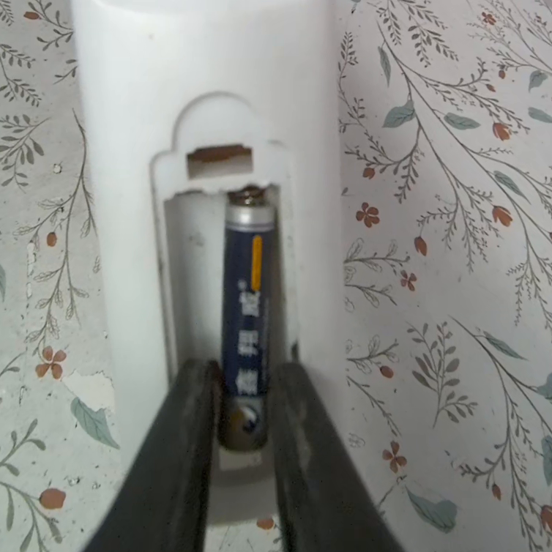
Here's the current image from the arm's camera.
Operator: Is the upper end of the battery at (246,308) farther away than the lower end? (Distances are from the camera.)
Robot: no
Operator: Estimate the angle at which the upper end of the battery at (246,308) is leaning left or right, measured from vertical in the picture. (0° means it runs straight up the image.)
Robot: 2 deg right
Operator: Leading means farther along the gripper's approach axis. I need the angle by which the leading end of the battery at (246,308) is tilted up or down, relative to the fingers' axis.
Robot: 68 deg up
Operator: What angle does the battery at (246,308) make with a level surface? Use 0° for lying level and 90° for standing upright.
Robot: 39 deg
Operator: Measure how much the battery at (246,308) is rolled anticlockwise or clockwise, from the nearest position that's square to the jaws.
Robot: 2 deg clockwise
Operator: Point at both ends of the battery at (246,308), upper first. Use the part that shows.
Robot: (249,186) and (242,451)
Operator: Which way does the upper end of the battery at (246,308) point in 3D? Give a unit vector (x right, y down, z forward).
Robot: [0.04, -0.92, -0.38]
